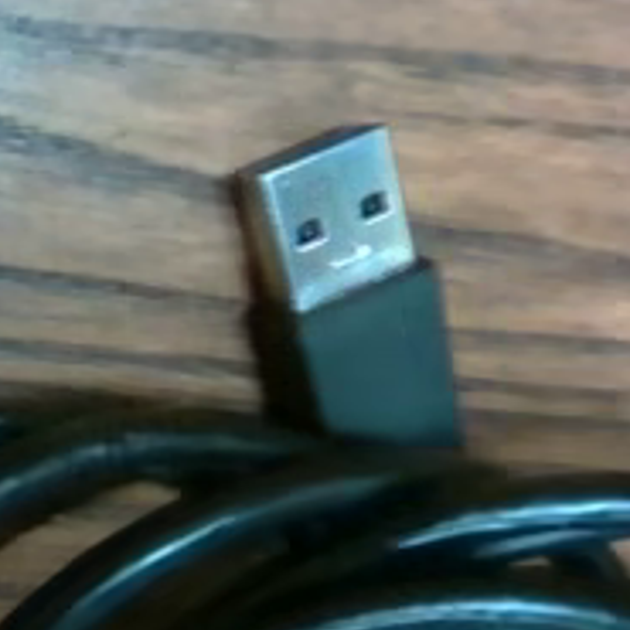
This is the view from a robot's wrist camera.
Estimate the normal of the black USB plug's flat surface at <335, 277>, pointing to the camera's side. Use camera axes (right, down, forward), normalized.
(0.54, 0.14, -0.83)

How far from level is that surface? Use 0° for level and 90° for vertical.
3°

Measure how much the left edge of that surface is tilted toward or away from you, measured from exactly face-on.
34° toward

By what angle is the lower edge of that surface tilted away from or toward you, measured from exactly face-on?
8° away

